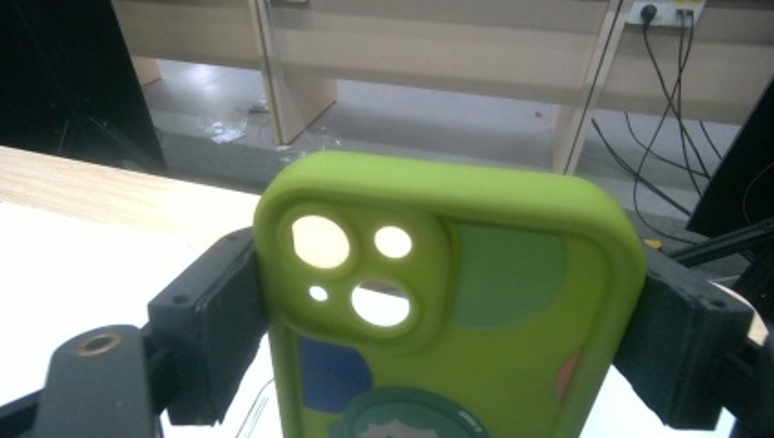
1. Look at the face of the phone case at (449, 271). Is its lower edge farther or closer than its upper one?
farther
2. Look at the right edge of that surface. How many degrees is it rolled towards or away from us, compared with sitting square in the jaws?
9° towards us
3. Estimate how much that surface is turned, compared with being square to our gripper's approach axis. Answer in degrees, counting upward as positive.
-5
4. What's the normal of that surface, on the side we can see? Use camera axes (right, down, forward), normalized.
x=-0.15, y=0.36, z=-0.92
